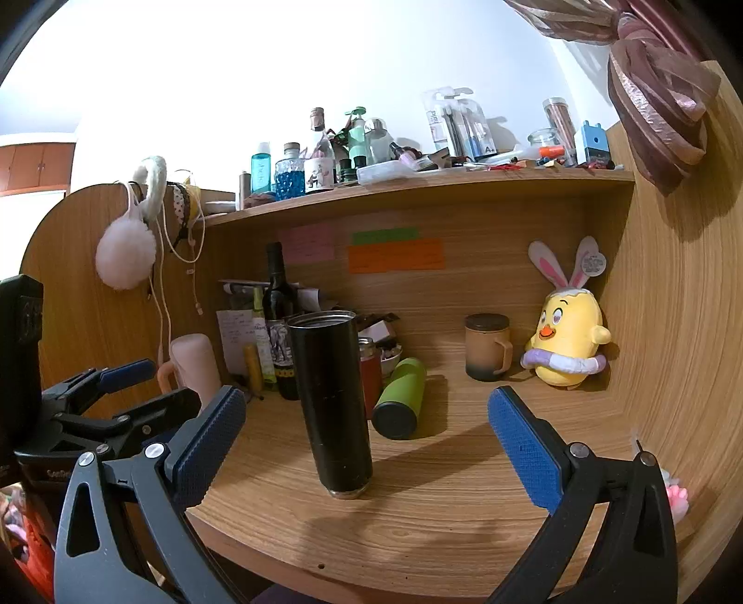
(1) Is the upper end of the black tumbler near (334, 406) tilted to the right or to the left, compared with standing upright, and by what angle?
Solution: 0 deg
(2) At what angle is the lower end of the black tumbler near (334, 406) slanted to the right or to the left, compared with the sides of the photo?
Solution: 10 deg to the right
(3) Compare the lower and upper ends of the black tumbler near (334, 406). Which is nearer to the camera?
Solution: the upper end
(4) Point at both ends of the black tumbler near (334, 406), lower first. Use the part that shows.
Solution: (351, 498) and (320, 312)
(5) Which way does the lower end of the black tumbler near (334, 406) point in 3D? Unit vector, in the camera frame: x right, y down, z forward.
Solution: [0.09, 0.98, 0.17]
